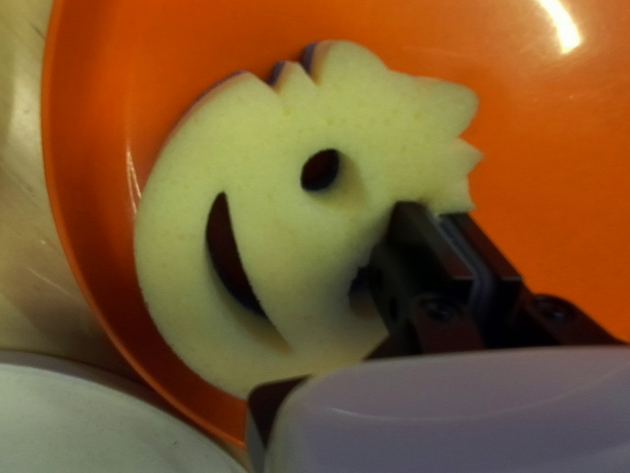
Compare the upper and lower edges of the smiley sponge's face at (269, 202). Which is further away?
the lower edge
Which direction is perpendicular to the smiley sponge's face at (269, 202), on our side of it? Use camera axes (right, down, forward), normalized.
[0.15, 0.30, -0.94]
